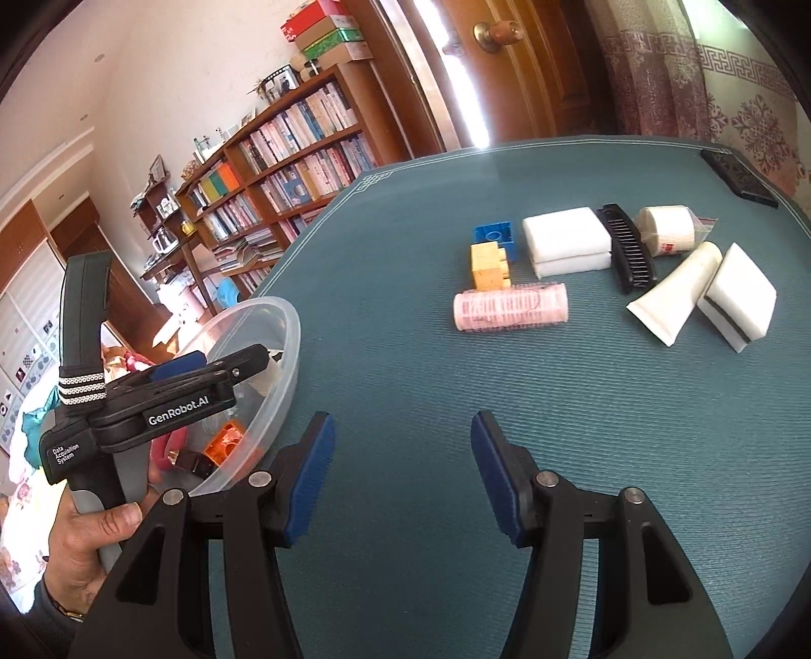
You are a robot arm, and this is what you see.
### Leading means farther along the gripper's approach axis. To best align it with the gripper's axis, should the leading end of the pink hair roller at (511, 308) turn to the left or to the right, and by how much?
Turn it right by 64°.

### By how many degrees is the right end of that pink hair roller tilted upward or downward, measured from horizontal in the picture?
Up by 6°.

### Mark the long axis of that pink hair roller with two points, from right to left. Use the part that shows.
(568, 302) and (453, 315)

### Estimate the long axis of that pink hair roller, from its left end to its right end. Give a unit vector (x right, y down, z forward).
(0.89, -0.10, -0.44)

